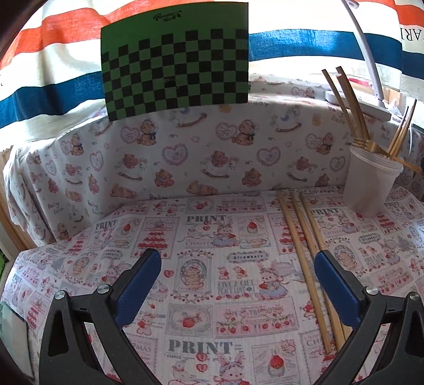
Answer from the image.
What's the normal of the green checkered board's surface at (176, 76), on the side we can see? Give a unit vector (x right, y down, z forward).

x=0.04, y=0.61, z=-0.79

